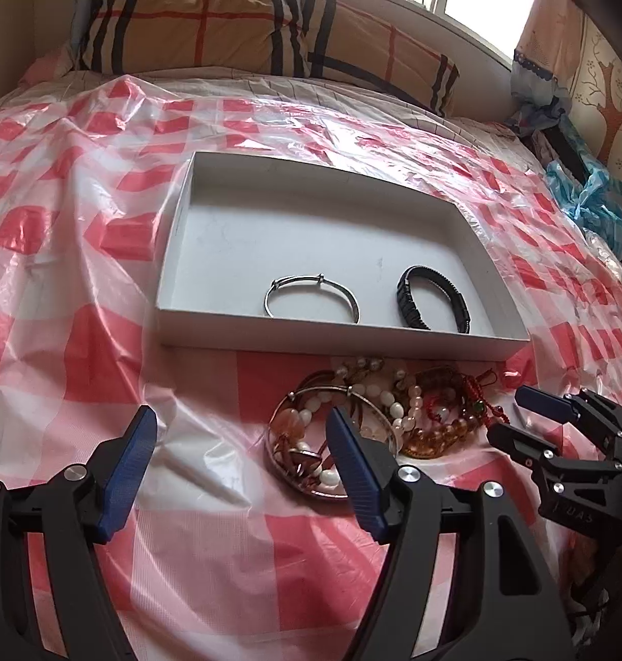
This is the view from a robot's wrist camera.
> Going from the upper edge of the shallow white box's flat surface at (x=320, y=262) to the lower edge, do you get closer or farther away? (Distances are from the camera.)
closer
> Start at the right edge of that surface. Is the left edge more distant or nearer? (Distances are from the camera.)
nearer
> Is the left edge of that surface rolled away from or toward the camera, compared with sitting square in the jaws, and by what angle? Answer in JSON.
{"direction": "toward", "degrees": 5}
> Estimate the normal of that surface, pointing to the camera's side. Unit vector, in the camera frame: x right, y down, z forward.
x=0.29, y=-0.53, z=-0.80
